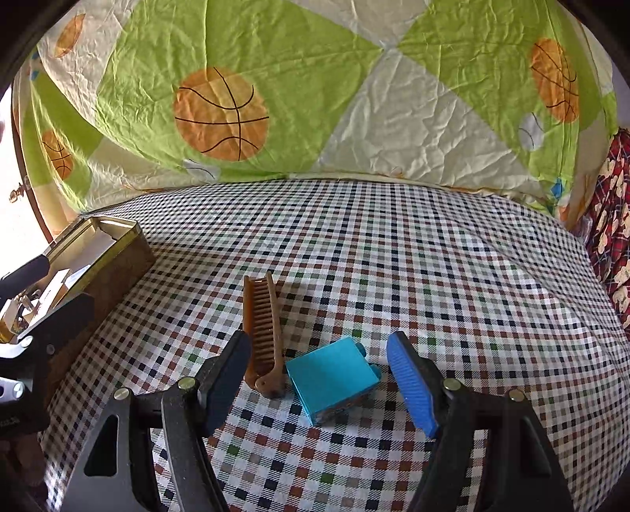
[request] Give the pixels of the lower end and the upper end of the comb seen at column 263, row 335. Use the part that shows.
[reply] column 270, row 398 and column 258, row 272
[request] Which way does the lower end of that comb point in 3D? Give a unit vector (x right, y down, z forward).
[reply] (0.20, 0.60, -0.77)
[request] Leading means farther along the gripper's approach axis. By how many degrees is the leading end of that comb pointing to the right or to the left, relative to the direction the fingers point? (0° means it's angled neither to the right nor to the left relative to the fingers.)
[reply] Left by 14 degrees.
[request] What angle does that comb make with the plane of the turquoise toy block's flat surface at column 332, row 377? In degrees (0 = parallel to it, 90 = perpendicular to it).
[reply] 0 degrees.
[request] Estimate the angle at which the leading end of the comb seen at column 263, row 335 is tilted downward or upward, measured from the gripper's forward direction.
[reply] Up by 27 degrees.
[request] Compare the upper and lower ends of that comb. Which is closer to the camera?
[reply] Lower.
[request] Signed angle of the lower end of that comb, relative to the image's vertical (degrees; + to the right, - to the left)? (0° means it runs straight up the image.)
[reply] 5
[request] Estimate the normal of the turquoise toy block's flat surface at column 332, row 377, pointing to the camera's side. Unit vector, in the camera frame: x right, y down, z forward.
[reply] (-0.05, -0.78, -0.62)
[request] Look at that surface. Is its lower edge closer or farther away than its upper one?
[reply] Closer.
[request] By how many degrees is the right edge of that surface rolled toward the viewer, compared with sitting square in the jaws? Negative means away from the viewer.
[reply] 3
